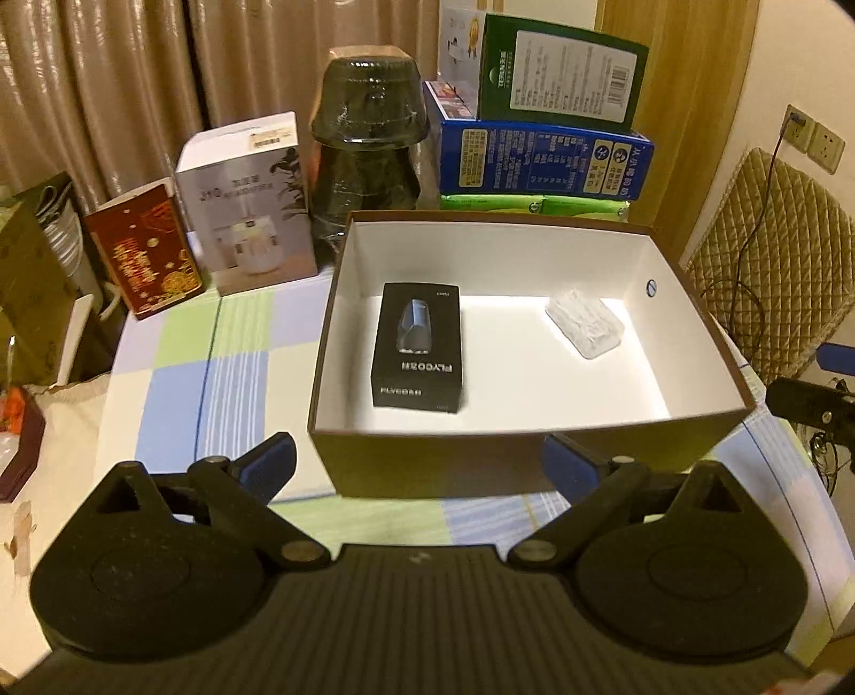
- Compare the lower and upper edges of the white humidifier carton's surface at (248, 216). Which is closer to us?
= upper
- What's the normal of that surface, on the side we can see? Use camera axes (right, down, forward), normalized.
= (0.31, 0.74, -0.60)
